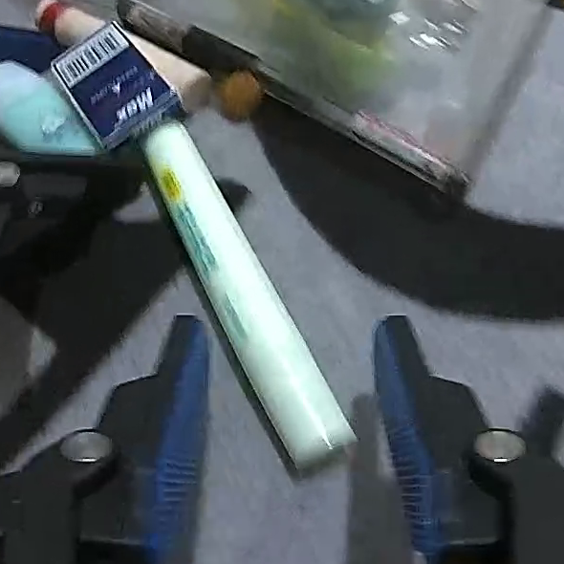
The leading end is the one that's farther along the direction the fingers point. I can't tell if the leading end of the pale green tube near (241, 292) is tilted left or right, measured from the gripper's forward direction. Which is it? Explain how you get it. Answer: Ends: upper (159, 124); lower (327, 457)
Axis, lower to upper (right, down, forward): (-0.44, -0.81, 0.39)
Fingers: (0.00, -0.40, 0.91)
Result: Left.
